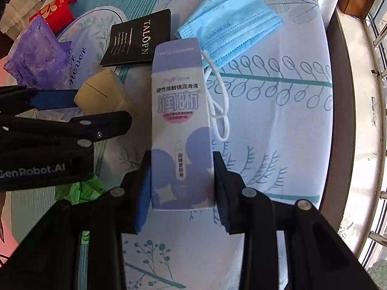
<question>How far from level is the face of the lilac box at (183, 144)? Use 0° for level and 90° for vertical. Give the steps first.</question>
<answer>Normal (right, down, forward): [-0.10, -0.09, -0.99]
Up: [-0.27, -0.09, -0.96]
Result: 10°</answer>
